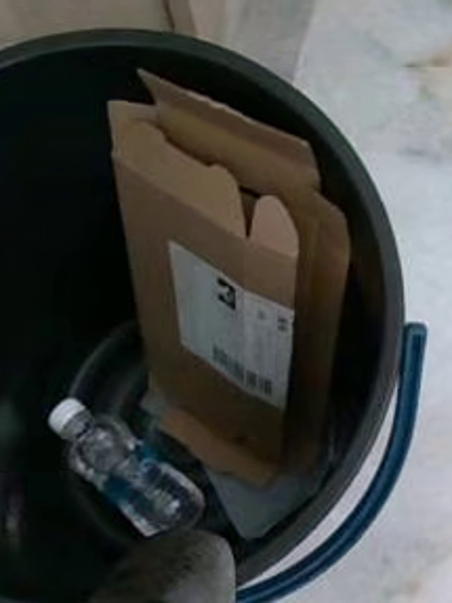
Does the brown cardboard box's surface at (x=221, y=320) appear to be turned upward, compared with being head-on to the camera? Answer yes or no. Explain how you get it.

Normal (right, down, forward): (-0.64, 0.62, -0.46)
Result: No

